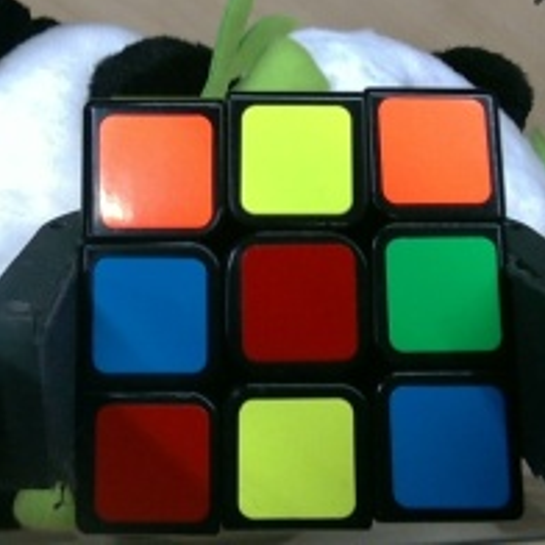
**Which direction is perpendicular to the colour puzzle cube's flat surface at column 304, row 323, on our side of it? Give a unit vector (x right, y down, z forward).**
(0.06, -0.01, -1.00)

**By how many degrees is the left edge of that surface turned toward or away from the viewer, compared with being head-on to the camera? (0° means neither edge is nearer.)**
Toward the viewer by 6°

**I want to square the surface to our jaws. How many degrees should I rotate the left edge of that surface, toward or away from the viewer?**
Turn it toward the viewer by 1°

